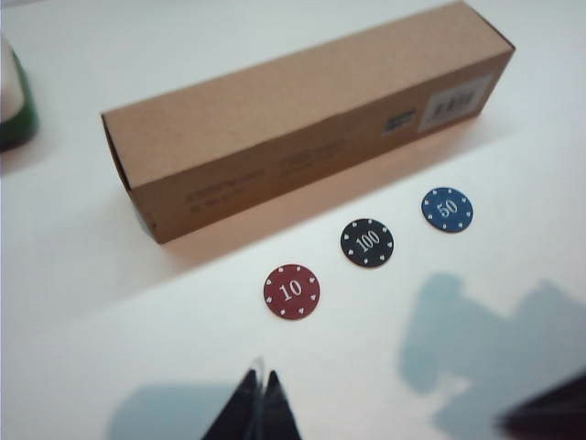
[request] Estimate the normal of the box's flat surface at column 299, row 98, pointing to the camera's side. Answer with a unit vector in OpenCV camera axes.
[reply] (0.03, -0.47, -0.88)
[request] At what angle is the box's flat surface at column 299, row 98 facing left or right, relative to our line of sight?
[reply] 4 degrees right
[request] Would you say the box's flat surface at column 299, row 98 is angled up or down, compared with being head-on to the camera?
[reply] up
